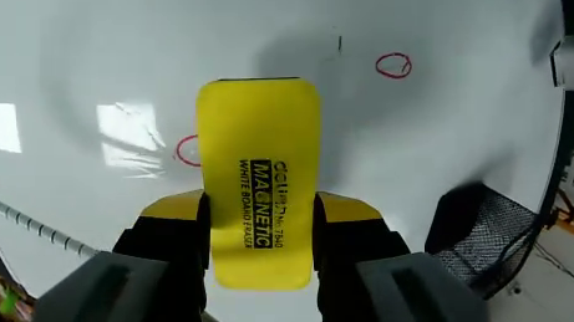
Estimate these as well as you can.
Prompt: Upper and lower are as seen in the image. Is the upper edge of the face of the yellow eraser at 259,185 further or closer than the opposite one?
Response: closer

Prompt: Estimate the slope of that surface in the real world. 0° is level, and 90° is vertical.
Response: 6 deg

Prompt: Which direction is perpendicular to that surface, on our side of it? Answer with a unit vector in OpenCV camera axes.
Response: [0.04, 0.34, -0.94]

